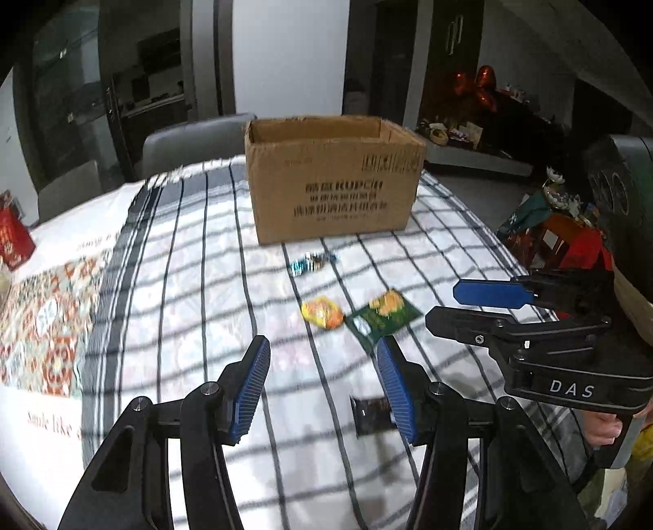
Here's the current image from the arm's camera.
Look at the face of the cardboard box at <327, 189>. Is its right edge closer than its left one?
no
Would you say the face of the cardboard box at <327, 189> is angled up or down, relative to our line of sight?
down
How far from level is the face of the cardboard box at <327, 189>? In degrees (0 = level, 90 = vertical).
89 degrees
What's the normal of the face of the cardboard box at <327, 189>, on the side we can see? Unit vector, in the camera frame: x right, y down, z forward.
(0.23, 0.71, -0.66)
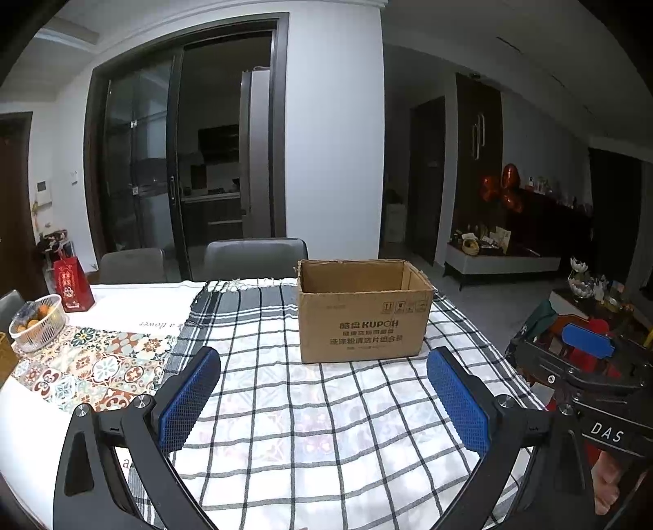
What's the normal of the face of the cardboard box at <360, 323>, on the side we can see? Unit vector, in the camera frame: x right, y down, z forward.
(0.06, 0.38, -0.92)
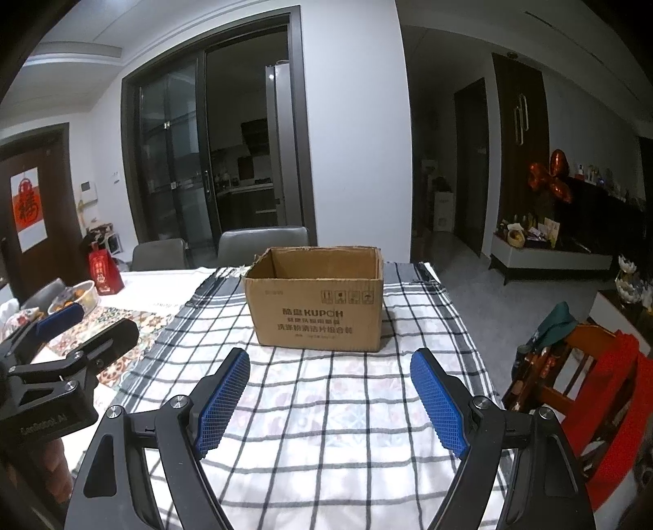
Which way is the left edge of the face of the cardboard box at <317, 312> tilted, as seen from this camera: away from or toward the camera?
away
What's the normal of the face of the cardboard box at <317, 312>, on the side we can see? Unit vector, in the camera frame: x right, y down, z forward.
(-0.16, 0.42, -0.90)
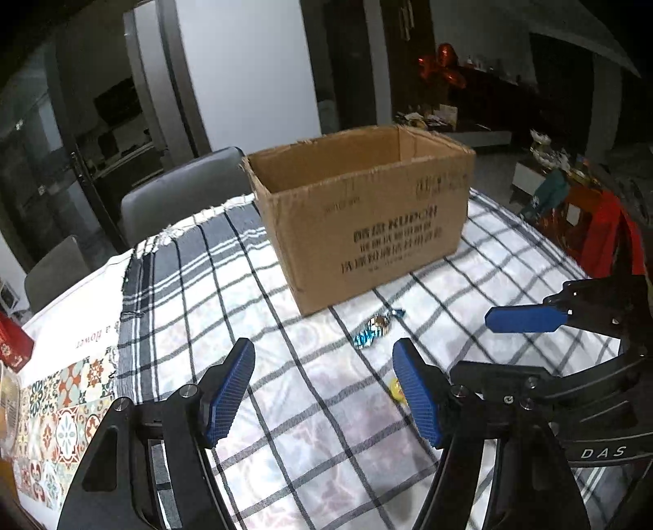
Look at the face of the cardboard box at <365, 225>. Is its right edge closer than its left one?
no
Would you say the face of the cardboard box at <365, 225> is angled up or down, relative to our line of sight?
down
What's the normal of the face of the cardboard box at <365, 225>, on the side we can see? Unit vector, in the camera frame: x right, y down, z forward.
(0.38, 0.61, -0.70)
